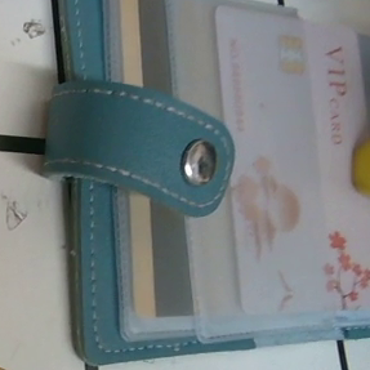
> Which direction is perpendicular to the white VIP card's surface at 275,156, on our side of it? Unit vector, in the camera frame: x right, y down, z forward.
x=0.74, y=-0.18, z=-0.64
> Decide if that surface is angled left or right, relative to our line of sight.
right
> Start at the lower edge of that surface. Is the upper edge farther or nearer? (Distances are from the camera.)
farther
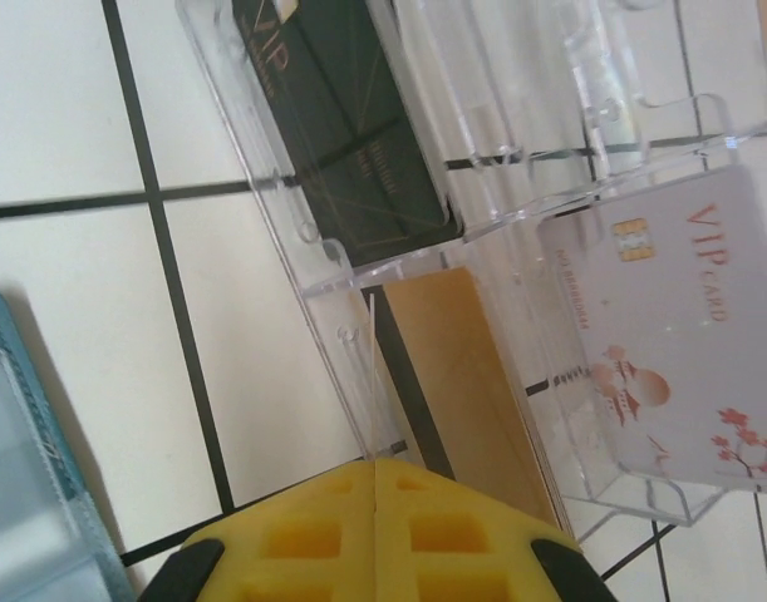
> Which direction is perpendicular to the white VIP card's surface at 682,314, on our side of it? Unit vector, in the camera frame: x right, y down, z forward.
x=-0.72, y=0.23, z=-0.66
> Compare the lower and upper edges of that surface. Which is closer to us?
upper
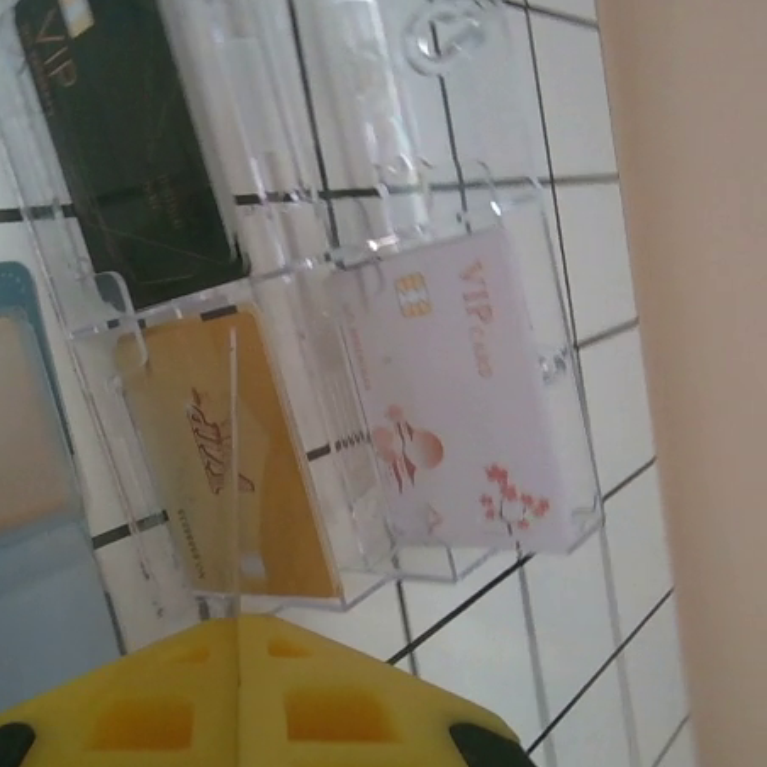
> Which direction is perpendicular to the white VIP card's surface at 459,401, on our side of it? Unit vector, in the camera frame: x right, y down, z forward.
x=-0.39, y=0.30, z=-0.87
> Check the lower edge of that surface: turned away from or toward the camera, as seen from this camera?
away
